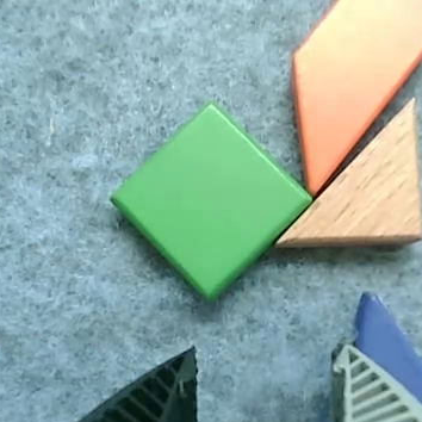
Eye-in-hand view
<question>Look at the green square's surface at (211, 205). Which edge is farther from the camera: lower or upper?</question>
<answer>The upper edge.</answer>
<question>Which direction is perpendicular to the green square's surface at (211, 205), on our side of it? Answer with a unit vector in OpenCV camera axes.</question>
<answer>[-0.06, -0.24, -0.97]</answer>
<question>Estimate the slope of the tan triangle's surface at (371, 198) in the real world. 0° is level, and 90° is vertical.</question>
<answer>1 degree.</answer>
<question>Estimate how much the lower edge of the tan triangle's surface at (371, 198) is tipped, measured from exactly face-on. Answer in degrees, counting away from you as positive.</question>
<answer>-16</answer>
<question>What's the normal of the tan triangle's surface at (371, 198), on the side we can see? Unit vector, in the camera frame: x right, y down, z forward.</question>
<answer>[-0.05, -0.24, -0.97]</answer>
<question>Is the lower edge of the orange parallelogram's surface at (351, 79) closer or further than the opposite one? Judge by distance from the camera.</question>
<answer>Closer.</answer>
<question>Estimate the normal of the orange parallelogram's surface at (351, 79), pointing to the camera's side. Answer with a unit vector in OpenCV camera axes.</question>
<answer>[-0.08, -0.20, -0.98]</answer>
